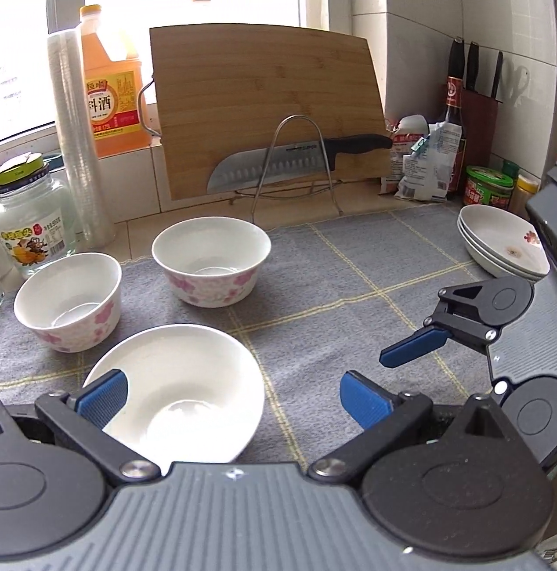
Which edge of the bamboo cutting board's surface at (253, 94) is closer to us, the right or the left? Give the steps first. Normal (right, down, forward): [0.39, 0.22, -0.89]
Result: the left edge
